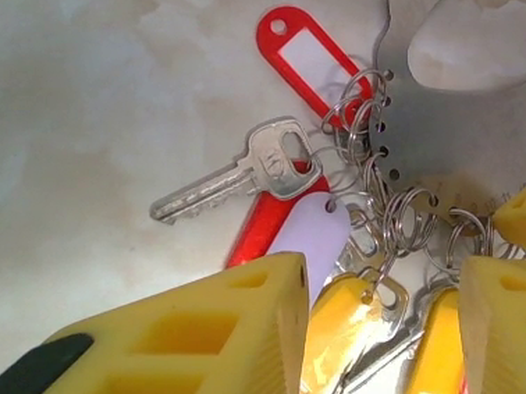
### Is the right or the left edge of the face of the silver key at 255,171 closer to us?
Left.

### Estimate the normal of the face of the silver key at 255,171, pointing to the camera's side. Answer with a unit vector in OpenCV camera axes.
(0.27, 0.03, -0.96)

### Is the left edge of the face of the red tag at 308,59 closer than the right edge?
Yes.

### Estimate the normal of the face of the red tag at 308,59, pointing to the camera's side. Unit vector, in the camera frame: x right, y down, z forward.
(0.28, 0.04, -0.96)

